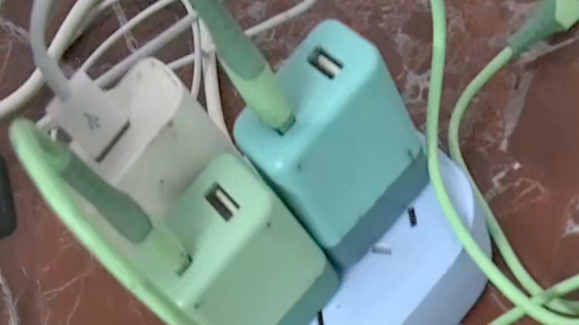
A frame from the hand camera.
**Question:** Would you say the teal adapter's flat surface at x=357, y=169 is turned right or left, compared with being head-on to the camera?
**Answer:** right

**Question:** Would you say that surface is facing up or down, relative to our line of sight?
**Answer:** down

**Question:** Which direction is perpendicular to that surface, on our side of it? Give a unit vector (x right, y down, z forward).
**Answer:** [0.54, 0.34, -0.77]

